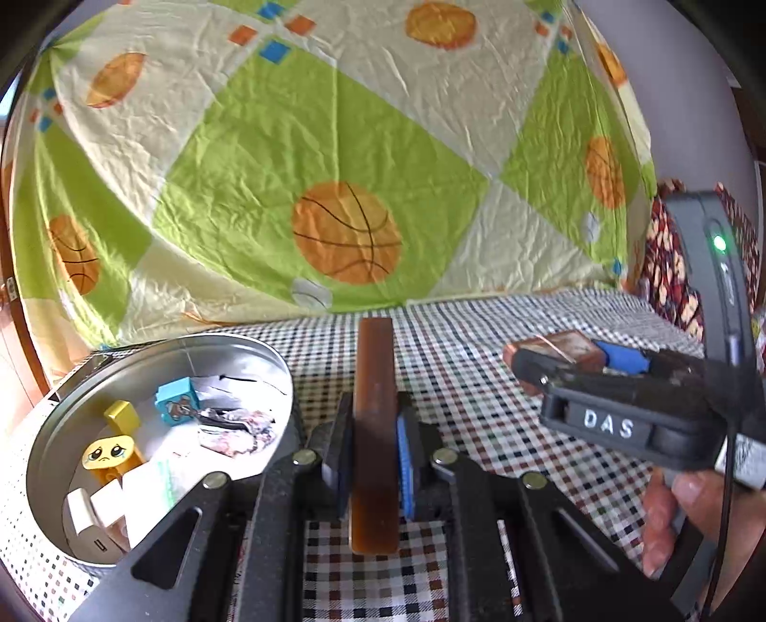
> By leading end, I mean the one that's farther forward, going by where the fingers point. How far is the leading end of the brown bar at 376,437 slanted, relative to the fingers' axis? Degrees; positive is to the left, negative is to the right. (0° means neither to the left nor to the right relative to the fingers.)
-2
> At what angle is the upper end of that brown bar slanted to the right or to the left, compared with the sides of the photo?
To the right by 1 deg
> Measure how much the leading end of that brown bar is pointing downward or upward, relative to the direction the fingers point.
Upward by 34 deg
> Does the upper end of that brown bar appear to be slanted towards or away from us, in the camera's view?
Away from us
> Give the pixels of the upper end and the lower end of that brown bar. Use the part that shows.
378,317 and 374,554
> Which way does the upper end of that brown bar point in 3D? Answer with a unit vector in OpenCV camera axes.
x=0.00, y=-0.72, z=0.69
